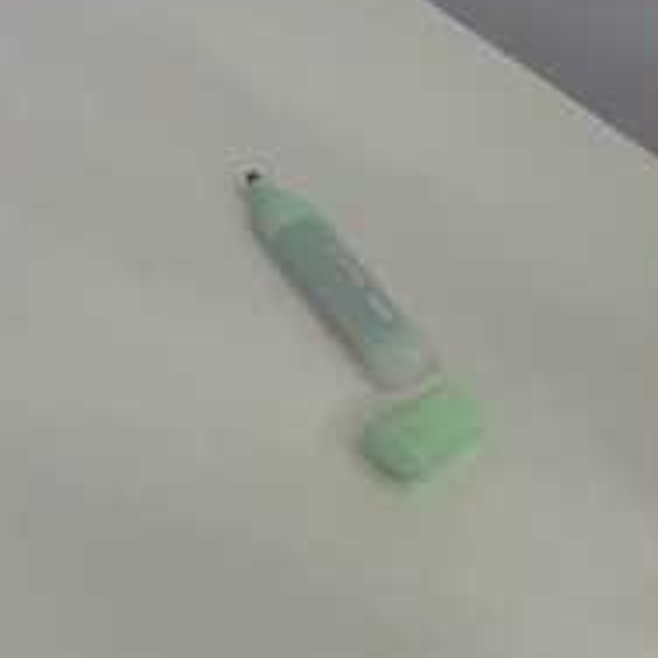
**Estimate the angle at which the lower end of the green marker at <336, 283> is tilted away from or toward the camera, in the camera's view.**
Toward by 30°.

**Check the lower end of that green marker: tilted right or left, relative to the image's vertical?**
Right.

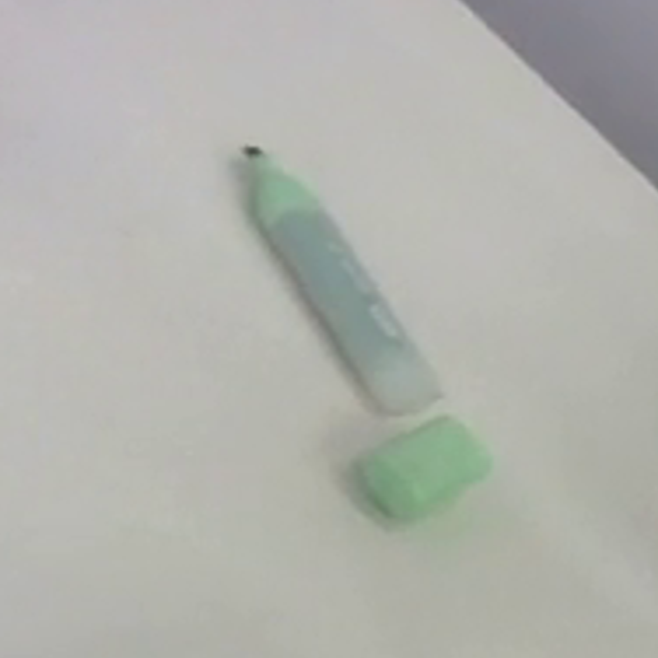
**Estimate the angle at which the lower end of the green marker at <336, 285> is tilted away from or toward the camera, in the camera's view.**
Toward by 27°.

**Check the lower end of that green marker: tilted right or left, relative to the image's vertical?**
Right.

